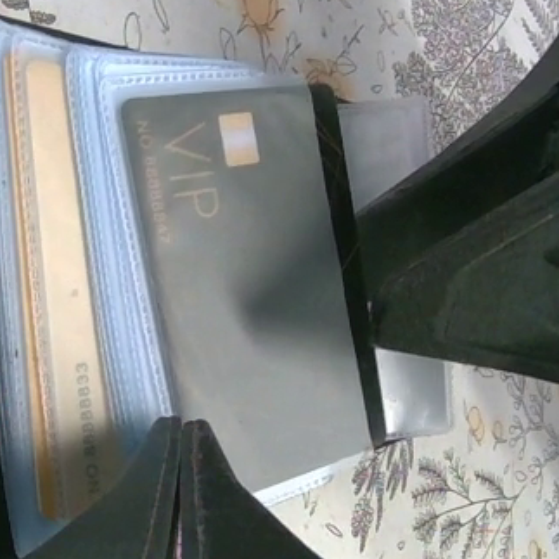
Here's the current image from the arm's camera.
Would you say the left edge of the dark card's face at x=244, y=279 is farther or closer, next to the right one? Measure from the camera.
Closer.
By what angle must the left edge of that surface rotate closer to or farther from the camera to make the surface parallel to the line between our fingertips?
Turn it farther from the camera by 28 deg.
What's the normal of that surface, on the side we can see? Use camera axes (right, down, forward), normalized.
[0.57, -0.06, -0.82]
